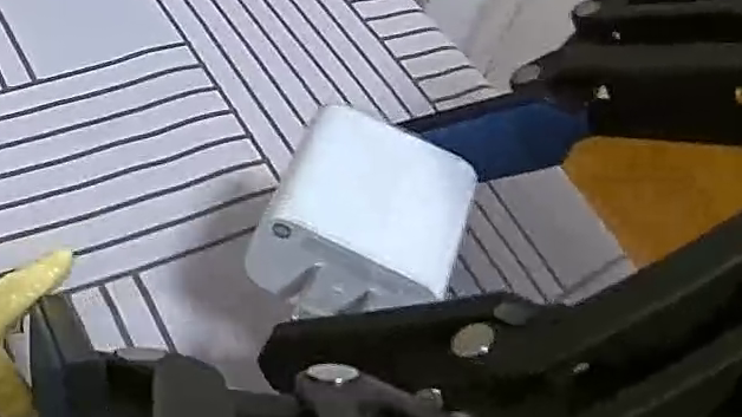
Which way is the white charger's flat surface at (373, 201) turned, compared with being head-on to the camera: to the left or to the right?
right

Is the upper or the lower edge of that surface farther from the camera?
upper

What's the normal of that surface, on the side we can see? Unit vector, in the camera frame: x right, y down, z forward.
[0.32, -0.60, -0.73]

